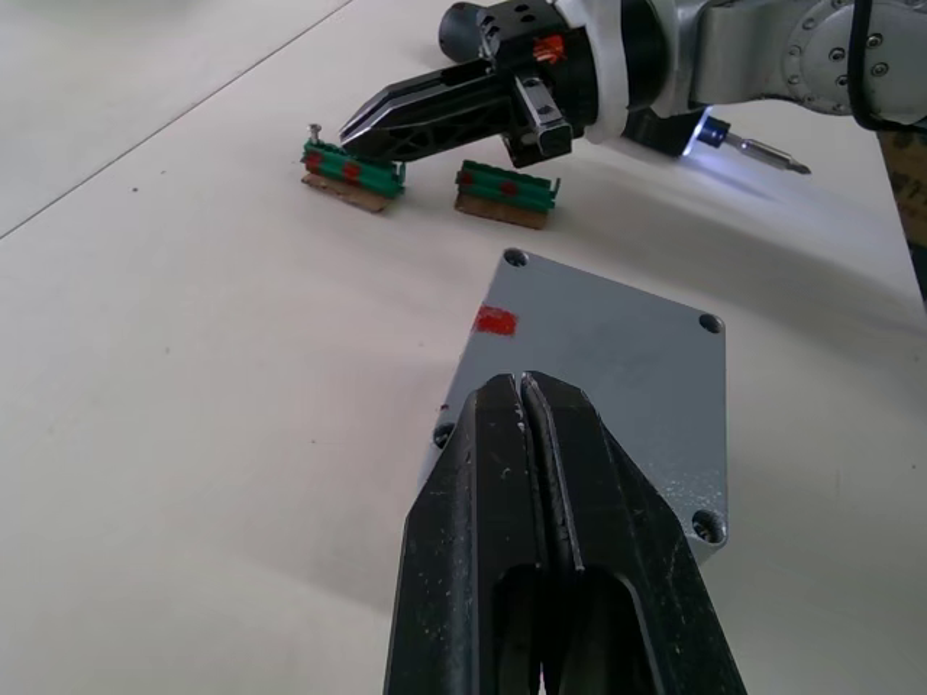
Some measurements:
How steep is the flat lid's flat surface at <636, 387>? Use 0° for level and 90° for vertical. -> 1 degree
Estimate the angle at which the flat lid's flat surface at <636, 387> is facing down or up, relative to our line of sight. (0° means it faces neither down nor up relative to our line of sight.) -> up by 37 degrees
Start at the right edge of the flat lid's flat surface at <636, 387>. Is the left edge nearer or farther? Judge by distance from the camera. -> nearer
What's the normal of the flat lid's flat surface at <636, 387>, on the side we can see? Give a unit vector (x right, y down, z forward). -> [0.17, -0.60, -0.78]
